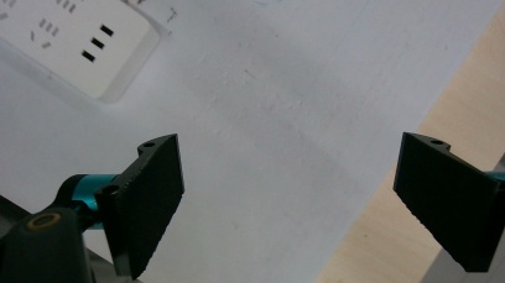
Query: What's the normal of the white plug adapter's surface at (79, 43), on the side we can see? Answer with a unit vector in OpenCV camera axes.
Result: [0.03, 0.00, -1.00]
